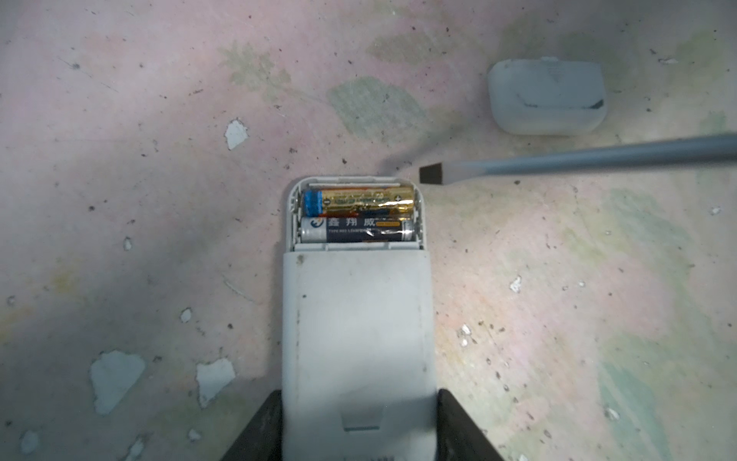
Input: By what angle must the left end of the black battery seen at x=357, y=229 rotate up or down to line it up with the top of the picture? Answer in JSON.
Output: {"turn": "none", "degrees": 0}
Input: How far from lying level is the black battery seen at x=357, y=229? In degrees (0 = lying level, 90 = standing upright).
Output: 1°
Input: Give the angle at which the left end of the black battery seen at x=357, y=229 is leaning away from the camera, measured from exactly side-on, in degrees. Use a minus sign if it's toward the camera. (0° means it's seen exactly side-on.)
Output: -3
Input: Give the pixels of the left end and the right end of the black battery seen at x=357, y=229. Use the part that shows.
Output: x=300, y=229 and x=414, y=230
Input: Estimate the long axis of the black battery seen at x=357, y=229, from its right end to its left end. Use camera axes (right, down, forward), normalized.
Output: (-1.00, -0.01, -0.09)
